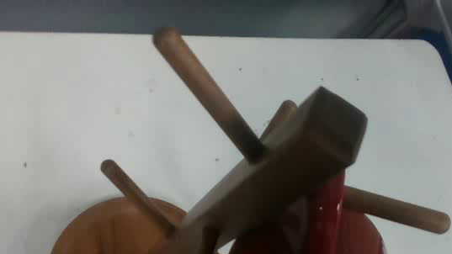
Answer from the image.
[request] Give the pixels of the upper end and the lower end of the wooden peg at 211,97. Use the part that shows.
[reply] 158,31 and 259,158
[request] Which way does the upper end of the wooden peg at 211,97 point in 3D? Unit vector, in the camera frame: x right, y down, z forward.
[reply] x=-0.55, y=-0.67, z=-0.49
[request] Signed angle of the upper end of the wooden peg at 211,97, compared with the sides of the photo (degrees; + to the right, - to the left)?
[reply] -39
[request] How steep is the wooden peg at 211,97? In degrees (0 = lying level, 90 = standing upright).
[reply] 30 deg
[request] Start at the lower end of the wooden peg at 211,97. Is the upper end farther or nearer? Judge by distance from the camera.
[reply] nearer
